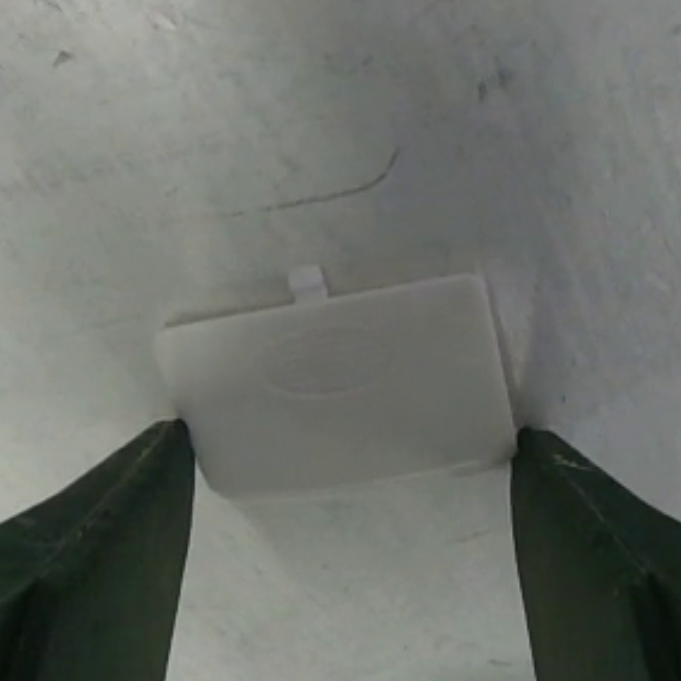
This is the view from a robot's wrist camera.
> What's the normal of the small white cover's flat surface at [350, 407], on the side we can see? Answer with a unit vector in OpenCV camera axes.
[-0.09, 0.53, -0.85]
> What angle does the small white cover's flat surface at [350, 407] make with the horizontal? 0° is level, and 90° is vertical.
4 degrees
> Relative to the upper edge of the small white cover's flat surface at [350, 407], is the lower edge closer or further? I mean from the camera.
further
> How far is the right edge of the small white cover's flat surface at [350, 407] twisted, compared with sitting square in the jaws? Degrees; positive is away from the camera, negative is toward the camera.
-4
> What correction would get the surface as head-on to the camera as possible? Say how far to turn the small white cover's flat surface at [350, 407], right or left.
turn it 6 degrees right
